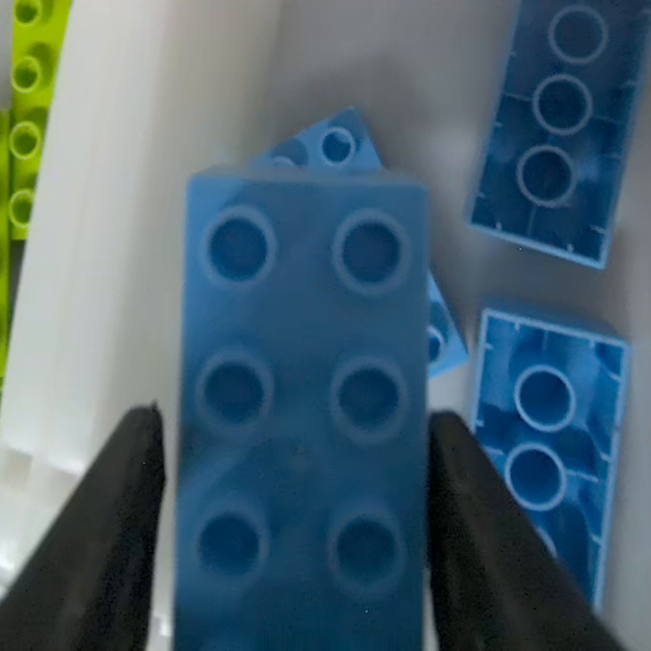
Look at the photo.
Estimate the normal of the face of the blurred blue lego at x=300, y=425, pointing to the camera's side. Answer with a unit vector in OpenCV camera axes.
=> [0.02, 0.27, -0.96]
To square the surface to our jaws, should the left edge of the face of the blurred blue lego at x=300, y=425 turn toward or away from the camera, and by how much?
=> Turn it 2 degrees toward the camera
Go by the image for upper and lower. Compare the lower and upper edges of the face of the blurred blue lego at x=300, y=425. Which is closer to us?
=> The upper edge
